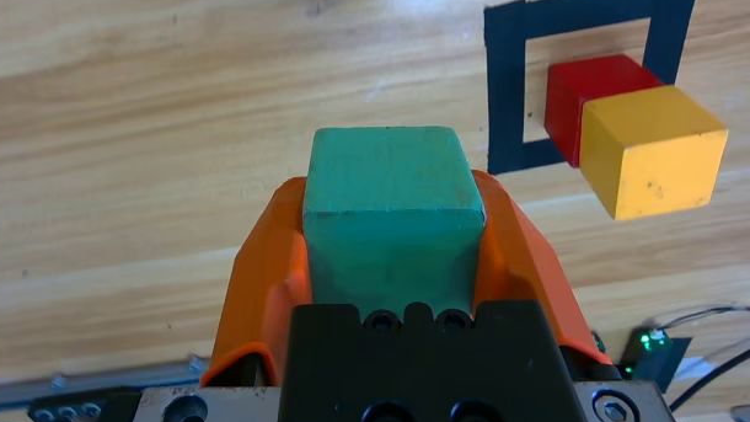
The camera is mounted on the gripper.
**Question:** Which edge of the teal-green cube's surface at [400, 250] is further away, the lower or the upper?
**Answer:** Lower.

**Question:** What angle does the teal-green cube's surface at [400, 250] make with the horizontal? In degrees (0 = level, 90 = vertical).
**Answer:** 3 degrees.

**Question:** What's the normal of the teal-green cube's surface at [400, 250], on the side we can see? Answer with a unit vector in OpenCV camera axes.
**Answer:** (0.05, 0.61, -0.79)

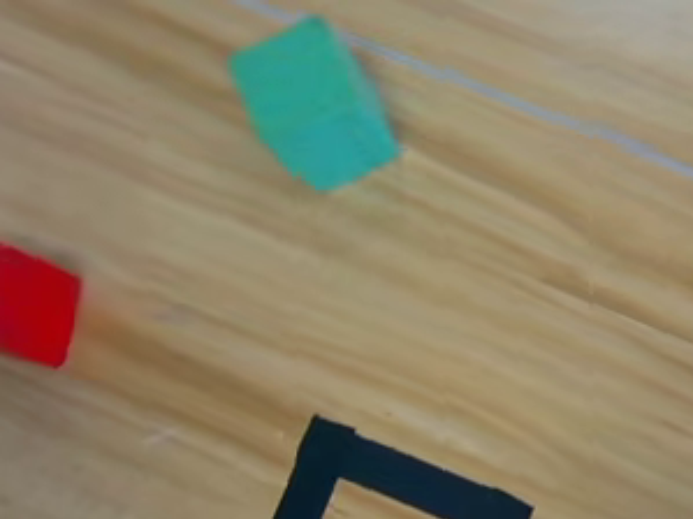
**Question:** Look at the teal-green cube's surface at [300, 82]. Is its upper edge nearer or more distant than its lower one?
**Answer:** More distant.

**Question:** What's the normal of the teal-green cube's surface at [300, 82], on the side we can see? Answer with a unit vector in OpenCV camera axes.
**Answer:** (-0.41, -0.30, -0.86)

